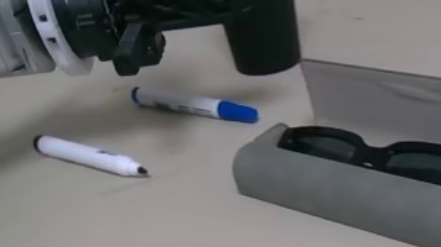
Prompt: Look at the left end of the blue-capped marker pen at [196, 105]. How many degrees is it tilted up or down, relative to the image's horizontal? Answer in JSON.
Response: {"direction": "up", "degrees": 10}

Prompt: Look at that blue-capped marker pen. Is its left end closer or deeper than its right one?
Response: deeper

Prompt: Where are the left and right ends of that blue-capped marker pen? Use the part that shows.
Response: [132, 95] and [257, 116]

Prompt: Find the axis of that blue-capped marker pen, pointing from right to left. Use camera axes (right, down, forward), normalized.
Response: x=-0.73, y=-0.10, z=0.68

